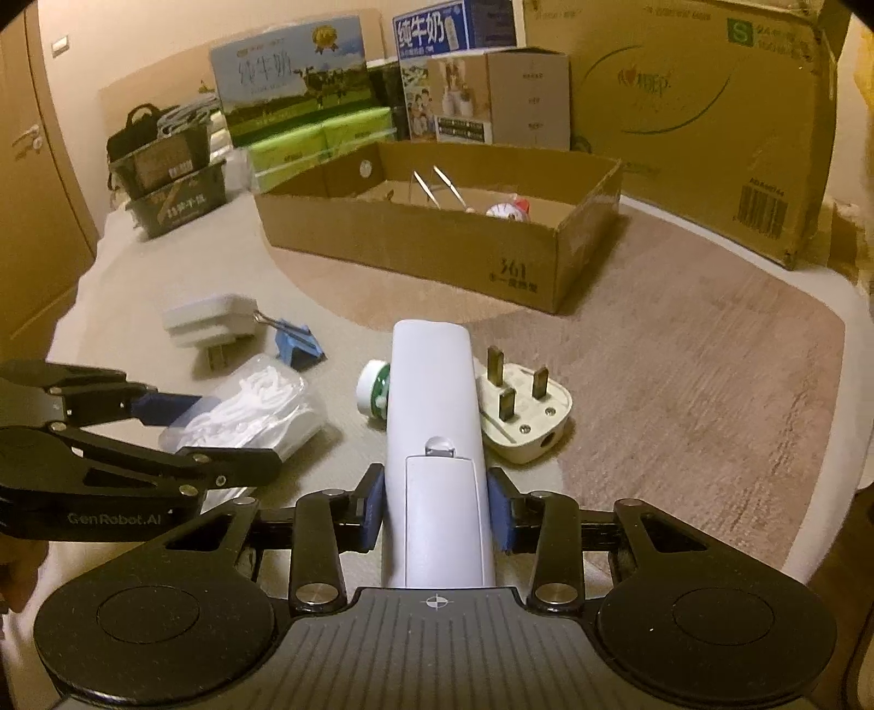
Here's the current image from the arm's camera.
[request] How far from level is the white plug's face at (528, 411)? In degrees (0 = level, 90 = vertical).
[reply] 3°
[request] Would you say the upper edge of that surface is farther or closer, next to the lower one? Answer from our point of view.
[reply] farther
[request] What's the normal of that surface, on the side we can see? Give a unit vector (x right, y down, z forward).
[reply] x=-0.12, y=-0.71, z=-0.70
